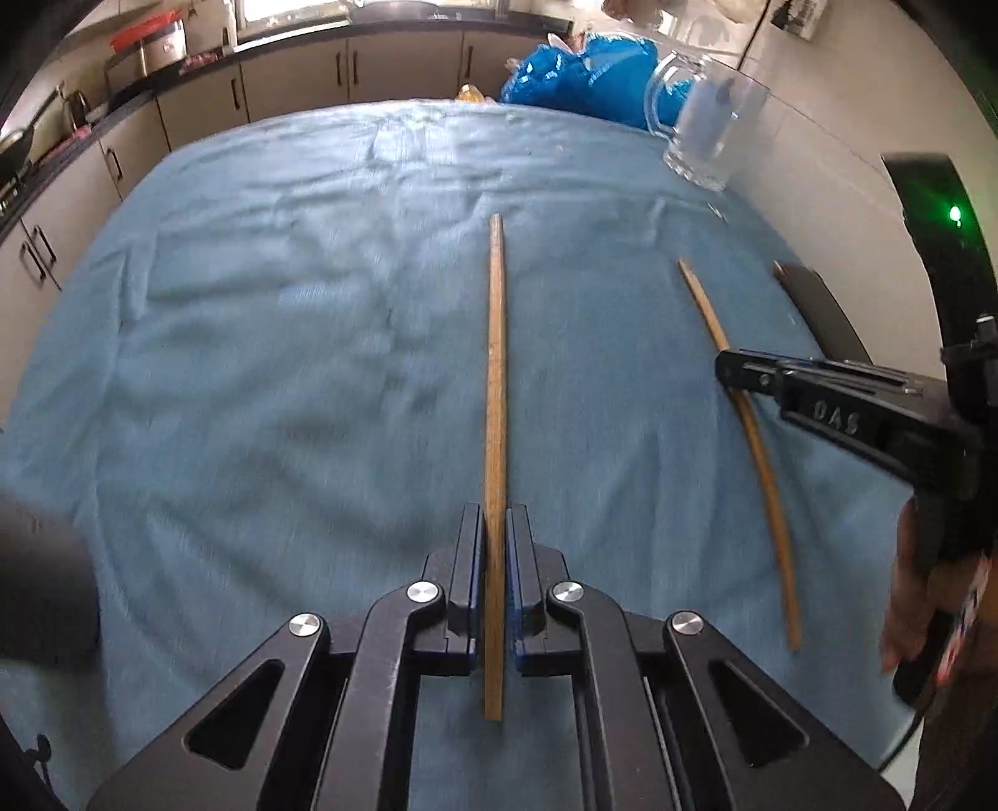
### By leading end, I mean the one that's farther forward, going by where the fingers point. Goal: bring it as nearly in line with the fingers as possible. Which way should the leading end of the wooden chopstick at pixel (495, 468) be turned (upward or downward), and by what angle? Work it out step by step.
Ends: upper (498, 214); lower (492, 720)
Axis, lower to upper (right, down, forward): (0.01, -0.86, 0.50)
Fingers: (-0.02, -0.23, 0.97)
Result: turn it down by 46 degrees

